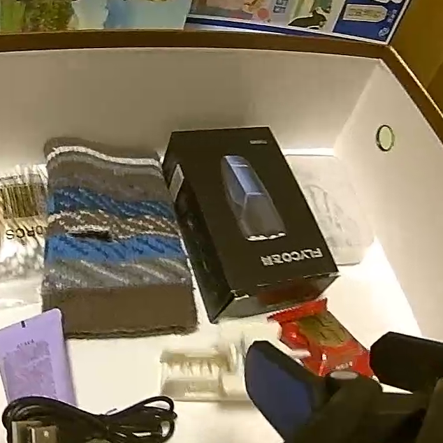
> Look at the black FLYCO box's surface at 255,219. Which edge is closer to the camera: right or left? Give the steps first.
Normal (right, down, forward): (0.28, -0.57, -0.77)
Result: left
